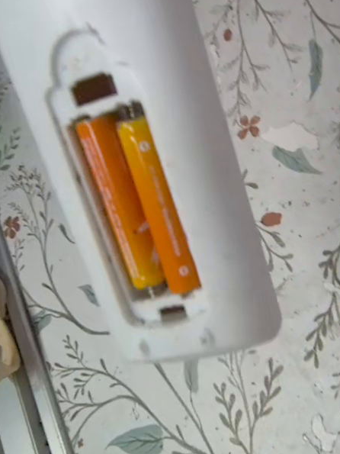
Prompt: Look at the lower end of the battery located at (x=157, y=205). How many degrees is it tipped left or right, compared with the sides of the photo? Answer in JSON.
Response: {"direction": "right", "degrees": 19}

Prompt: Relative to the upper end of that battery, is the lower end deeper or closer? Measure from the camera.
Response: deeper

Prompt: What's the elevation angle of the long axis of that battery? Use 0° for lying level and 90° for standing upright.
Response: 37 degrees

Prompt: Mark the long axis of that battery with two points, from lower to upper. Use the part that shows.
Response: (x=187, y=293) and (x=126, y=113)

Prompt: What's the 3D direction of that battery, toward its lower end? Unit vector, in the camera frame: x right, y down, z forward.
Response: [0.33, 0.93, 0.18]

